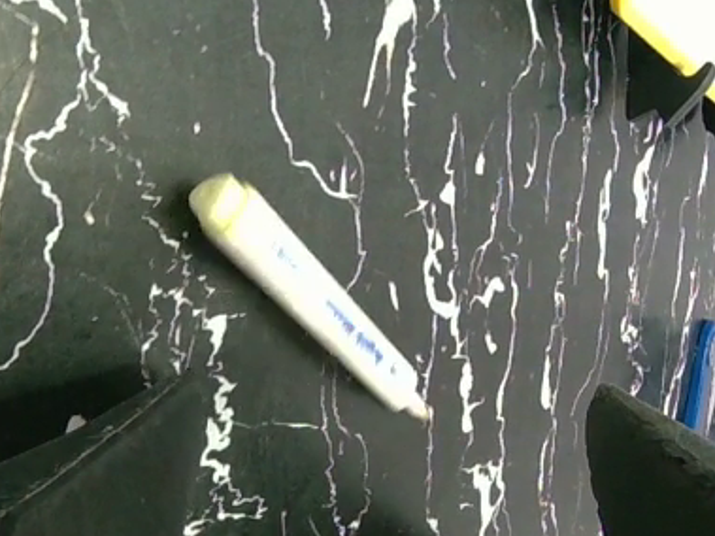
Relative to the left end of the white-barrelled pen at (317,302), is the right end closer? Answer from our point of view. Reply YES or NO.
NO
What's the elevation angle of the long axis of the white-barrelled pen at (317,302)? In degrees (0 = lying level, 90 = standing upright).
1 degree.
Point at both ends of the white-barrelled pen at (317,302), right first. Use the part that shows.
(431,415) and (199,185)
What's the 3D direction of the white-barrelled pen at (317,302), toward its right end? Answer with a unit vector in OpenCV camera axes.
[0.44, 0.52, 0.73]
